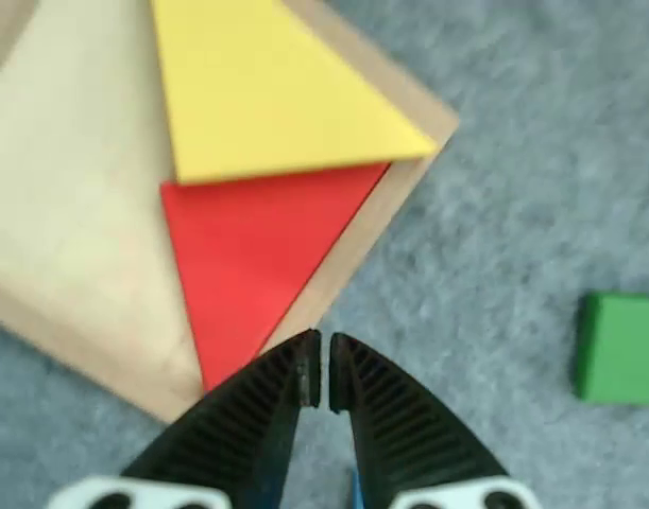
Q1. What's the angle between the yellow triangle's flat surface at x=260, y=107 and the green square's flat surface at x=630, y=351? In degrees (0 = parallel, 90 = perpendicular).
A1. 3 degrees

